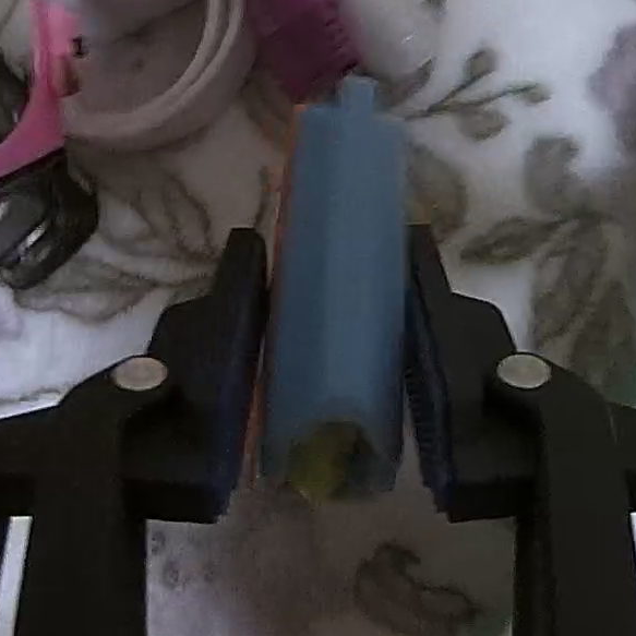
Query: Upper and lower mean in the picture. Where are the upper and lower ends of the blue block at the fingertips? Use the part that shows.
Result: (354, 76) and (323, 498)
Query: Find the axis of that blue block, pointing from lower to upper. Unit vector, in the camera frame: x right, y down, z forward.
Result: x=0.08, y=-0.93, z=0.36
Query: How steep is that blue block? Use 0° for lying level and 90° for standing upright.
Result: 19°.
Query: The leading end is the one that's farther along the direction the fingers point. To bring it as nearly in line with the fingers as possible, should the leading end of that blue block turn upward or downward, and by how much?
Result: Turn it down by 33°.
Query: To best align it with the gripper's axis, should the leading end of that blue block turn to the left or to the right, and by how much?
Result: Turn it left by 6°.
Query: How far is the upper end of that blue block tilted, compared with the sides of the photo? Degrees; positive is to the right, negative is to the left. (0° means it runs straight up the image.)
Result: 4
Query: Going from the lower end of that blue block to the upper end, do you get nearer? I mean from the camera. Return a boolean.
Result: False
